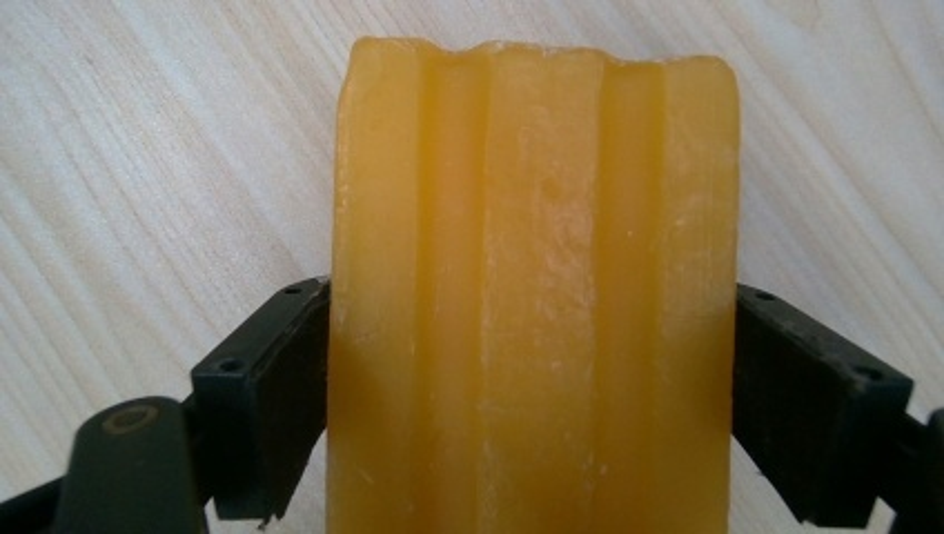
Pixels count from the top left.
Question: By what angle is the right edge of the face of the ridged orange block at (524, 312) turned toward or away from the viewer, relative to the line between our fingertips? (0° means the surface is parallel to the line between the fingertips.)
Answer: 0°.

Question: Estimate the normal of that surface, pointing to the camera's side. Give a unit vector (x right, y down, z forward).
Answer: [0.02, 0.01, -1.00]

